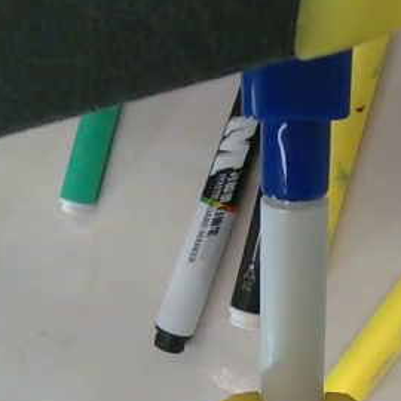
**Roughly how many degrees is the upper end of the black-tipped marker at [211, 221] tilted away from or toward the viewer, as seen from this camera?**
10° toward the viewer

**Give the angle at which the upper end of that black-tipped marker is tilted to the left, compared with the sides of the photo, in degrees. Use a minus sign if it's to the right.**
-19

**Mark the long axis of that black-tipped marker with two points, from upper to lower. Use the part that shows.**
[255, 93] and [167, 352]

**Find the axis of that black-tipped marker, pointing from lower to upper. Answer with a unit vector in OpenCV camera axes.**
(0.32, -0.94, -0.14)

